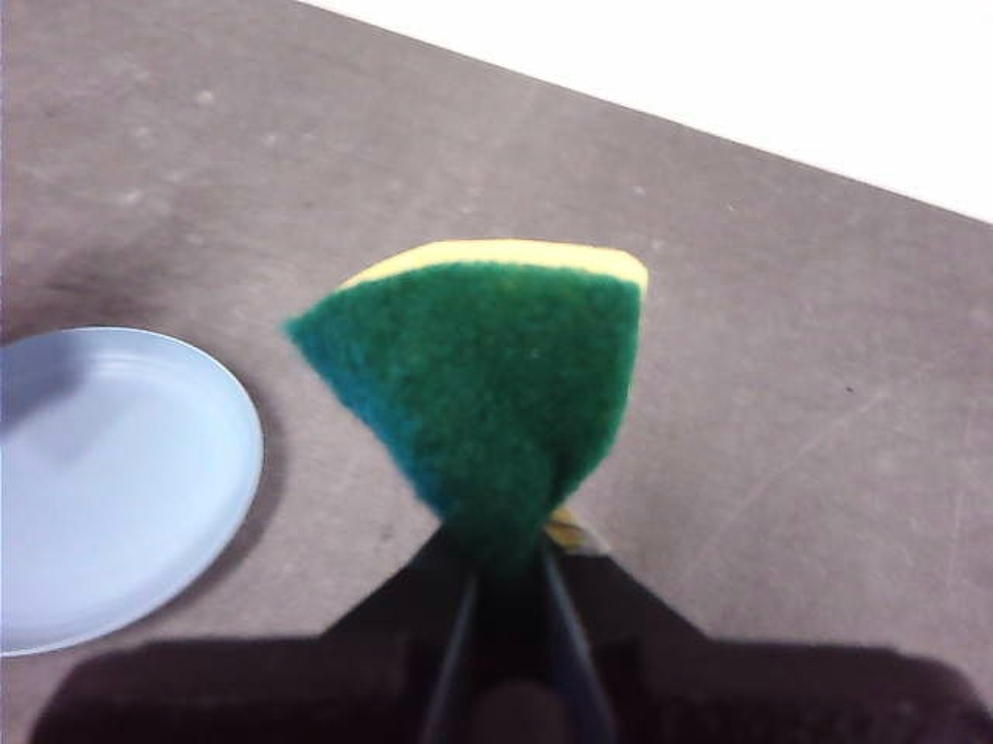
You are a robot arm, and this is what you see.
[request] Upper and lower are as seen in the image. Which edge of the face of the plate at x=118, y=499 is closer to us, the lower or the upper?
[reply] the lower edge
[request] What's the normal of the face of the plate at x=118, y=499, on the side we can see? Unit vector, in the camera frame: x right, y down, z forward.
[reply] (0.13, -0.58, -0.80)
